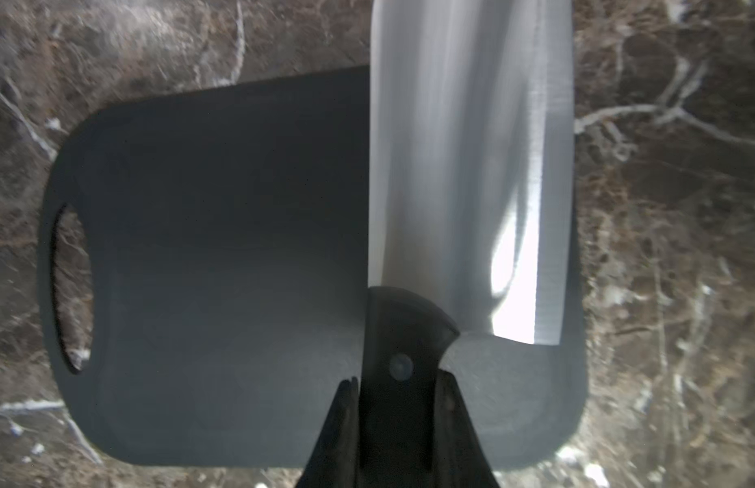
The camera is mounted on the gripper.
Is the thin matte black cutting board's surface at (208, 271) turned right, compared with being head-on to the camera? No.
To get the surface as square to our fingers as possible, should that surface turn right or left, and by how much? Turn it right by 6°.
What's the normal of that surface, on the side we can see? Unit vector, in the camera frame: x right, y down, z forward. [-0.13, 0.03, -0.99]
